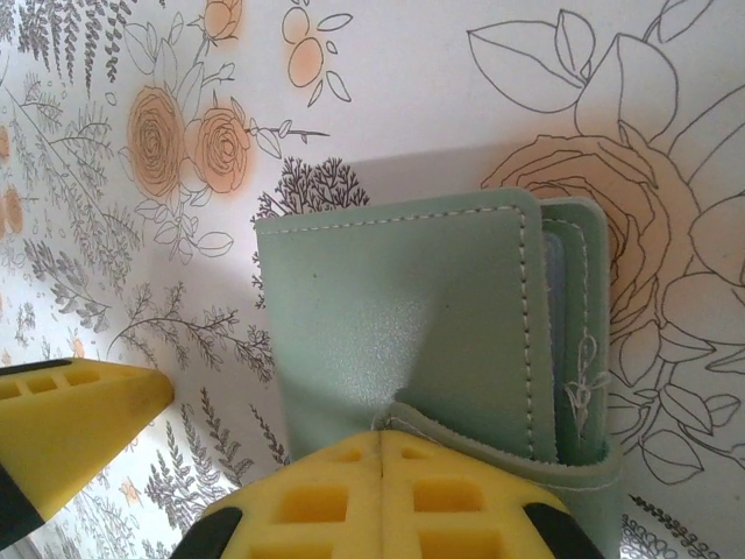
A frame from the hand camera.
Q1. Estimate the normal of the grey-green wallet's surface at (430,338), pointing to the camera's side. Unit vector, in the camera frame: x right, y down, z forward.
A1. (-0.61, 0.18, -0.77)

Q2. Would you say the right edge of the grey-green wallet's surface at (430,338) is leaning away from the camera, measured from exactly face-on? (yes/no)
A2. no

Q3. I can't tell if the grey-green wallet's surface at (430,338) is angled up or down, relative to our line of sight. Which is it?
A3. down

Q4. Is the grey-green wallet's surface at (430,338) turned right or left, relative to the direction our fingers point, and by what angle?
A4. left by 38°

